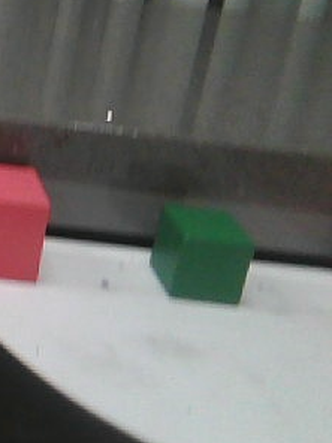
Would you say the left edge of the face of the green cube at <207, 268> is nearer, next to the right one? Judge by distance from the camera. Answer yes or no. Yes.
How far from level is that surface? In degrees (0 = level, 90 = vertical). 89°.
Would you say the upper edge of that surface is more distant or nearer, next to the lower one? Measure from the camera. Nearer.
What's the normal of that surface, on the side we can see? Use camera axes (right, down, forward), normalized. (0.28, 0.44, -0.85)
